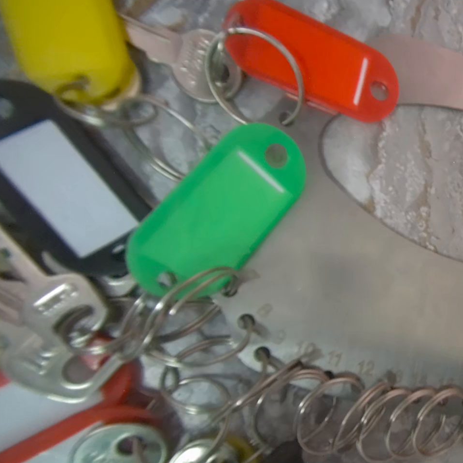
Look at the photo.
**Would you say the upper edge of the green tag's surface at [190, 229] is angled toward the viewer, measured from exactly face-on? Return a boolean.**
True

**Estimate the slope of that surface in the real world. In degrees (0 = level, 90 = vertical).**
16°

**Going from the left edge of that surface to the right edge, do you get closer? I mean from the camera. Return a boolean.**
True

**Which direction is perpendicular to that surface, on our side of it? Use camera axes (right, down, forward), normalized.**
x=-0.11, y=0.15, z=-0.98

